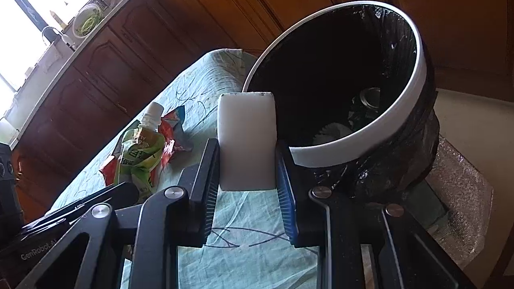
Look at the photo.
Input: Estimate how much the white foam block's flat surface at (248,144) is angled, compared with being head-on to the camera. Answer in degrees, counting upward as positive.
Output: 1
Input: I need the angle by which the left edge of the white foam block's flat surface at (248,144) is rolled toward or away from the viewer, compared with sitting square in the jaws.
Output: away by 1 degree
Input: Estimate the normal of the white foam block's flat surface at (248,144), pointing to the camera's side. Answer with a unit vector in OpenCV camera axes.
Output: [0.03, -0.02, -1.00]
